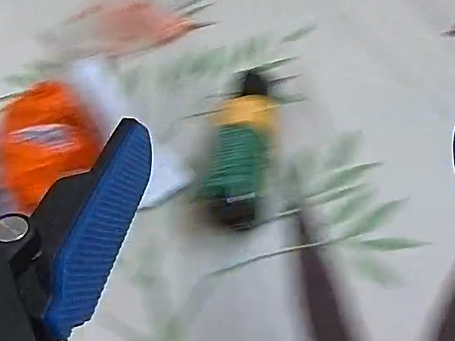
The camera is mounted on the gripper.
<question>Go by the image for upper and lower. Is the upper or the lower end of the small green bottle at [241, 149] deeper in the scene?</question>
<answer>upper</answer>
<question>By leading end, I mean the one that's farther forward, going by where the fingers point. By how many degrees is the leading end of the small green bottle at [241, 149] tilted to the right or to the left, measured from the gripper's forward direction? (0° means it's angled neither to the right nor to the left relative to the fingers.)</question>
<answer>6 deg right</answer>
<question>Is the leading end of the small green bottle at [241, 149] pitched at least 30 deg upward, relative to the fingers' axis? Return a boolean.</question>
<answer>false</answer>
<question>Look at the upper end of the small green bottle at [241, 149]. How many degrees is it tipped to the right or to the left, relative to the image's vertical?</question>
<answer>12 deg right</answer>
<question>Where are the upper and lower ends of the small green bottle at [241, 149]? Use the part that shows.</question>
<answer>[258, 71] and [224, 227]</answer>
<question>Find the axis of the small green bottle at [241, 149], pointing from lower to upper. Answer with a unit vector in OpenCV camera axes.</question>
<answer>[0.19, -0.80, 0.56]</answer>
